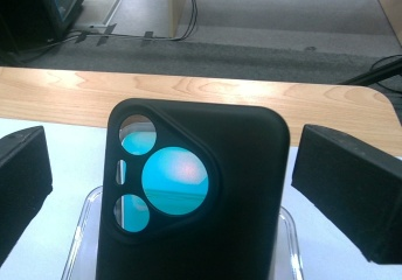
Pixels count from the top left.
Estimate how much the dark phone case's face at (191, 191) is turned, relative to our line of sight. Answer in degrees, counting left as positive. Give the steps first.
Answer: Normal (right, down, forward): x=0.00, y=0.06, z=-1.00
Result: 2
